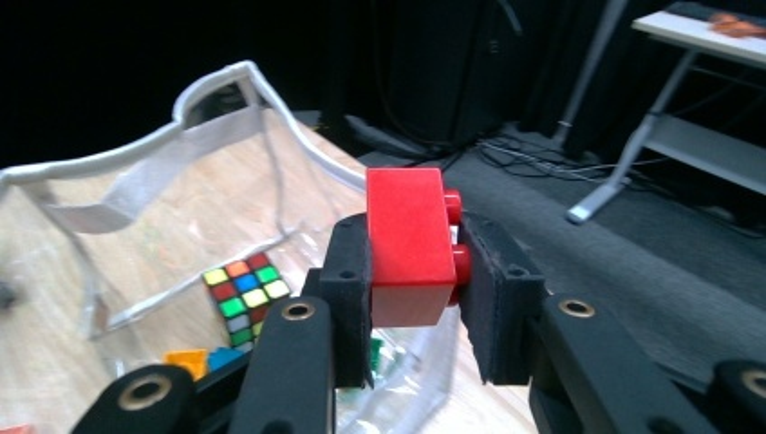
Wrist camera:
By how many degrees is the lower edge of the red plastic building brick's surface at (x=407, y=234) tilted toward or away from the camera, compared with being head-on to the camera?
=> 30 deg toward
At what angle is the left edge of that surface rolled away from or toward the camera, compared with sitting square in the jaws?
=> 0 deg
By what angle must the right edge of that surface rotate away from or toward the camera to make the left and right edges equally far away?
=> turn it 4 deg toward the camera
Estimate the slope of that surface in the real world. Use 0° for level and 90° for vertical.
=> 18 deg
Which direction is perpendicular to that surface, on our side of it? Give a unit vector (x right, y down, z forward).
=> (0.01, -0.53, -0.85)
